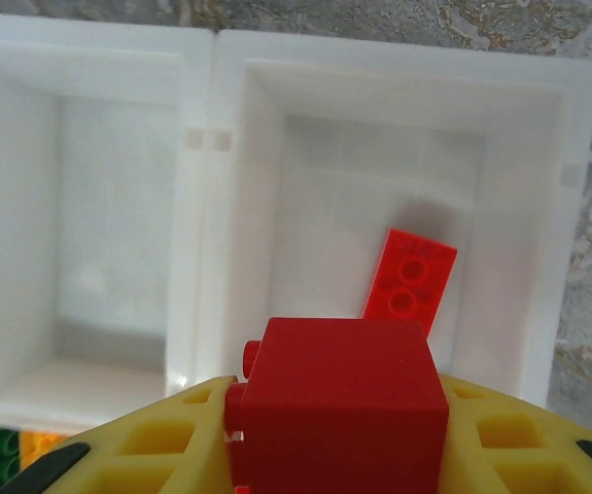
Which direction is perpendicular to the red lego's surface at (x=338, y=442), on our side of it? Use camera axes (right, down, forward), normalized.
x=-0.12, y=0.24, z=-0.96
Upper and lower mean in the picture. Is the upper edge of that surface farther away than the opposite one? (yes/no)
no
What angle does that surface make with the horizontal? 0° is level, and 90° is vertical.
8°
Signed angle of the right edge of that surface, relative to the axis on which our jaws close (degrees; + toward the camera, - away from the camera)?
2
